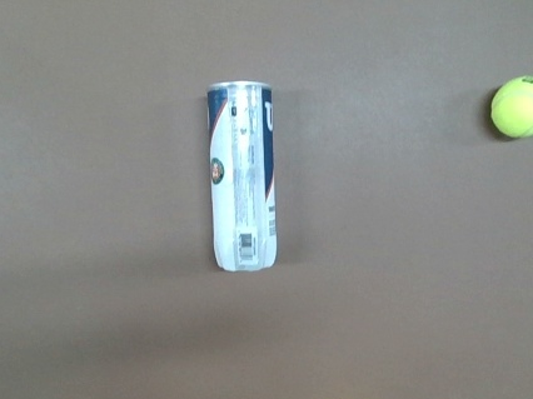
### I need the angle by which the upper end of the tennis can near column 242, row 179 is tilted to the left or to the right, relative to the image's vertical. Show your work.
Ends: upper column 236, row 82; lower column 248, row 271
Result: to the left by 4 degrees

